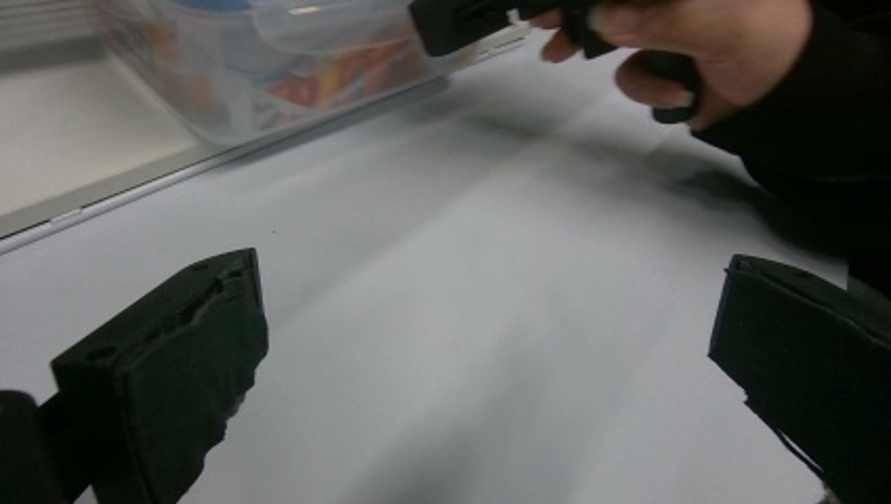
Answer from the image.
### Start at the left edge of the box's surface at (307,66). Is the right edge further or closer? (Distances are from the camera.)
further

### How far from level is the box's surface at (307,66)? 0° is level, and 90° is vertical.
83°

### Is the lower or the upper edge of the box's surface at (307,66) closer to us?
upper

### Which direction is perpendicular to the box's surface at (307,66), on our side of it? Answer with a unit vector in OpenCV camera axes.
x=0.65, y=0.72, z=-0.24

